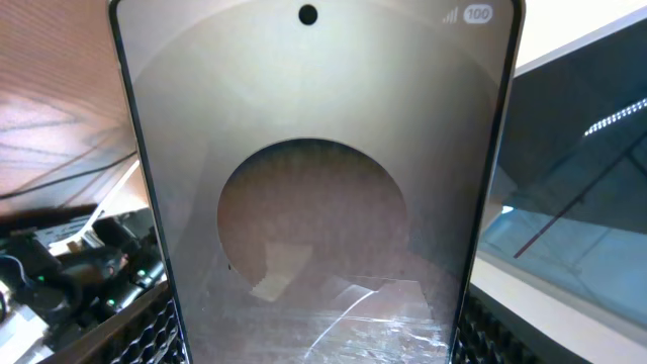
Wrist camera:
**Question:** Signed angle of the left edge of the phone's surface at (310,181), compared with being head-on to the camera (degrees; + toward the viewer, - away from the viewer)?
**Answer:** -5

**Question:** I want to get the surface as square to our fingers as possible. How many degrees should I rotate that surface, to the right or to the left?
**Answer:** Turn it 2° right

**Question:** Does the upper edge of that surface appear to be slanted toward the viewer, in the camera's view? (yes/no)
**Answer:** Yes

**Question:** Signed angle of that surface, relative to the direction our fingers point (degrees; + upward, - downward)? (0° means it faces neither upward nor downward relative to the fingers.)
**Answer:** 5

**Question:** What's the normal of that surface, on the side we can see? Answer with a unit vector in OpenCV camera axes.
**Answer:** x=-0.04, y=0.35, z=-0.94

